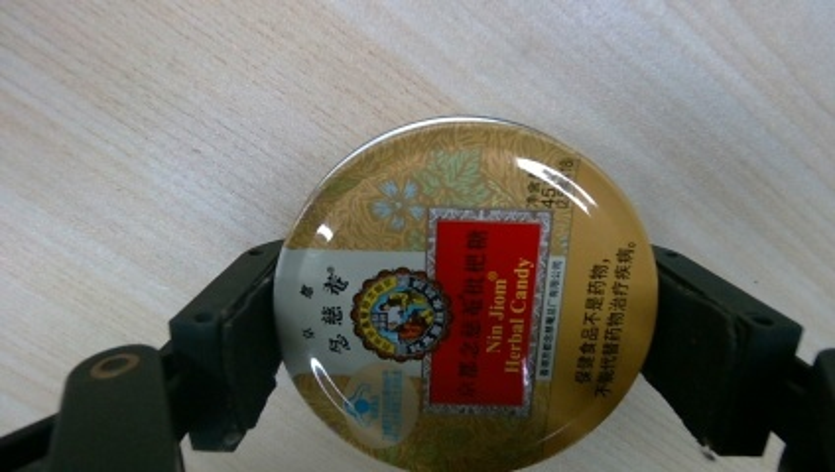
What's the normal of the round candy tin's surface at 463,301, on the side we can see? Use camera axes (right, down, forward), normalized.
x=0.00, y=0.23, z=-0.97

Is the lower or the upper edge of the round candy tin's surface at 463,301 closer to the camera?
the upper edge

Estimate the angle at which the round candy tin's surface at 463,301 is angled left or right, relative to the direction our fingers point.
left by 1 deg

